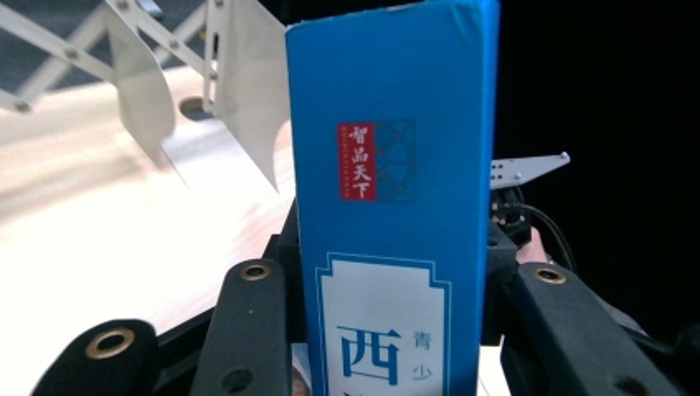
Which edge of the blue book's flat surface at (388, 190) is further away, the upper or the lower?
the lower edge
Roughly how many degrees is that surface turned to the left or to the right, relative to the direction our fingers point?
15° to the left
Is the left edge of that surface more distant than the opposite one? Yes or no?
yes
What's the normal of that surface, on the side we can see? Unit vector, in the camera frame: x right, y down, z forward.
x=-0.26, y=0.21, z=-0.94
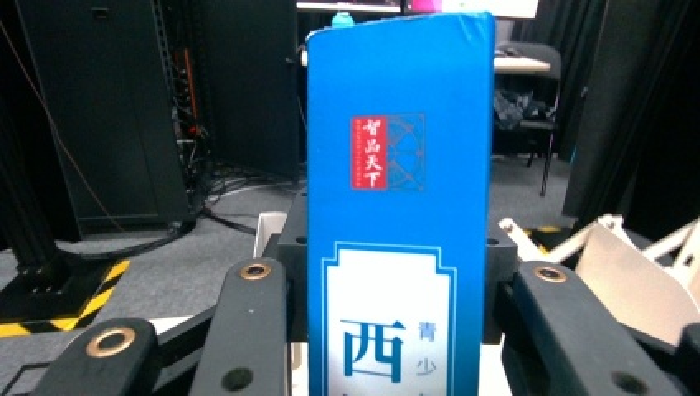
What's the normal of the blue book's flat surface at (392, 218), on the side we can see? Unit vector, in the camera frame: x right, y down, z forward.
x=-0.21, y=0.12, z=-0.97
